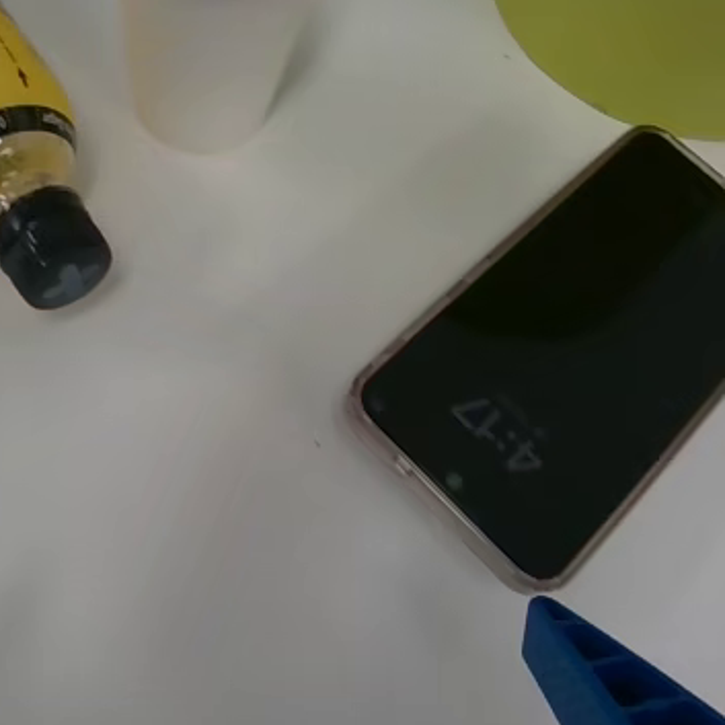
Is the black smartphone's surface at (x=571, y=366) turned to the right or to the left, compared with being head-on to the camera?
to the right
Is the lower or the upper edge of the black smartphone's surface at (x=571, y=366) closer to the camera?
the lower edge
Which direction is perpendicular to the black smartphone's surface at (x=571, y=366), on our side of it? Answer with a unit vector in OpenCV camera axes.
[0.27, -0.39, -0.88]
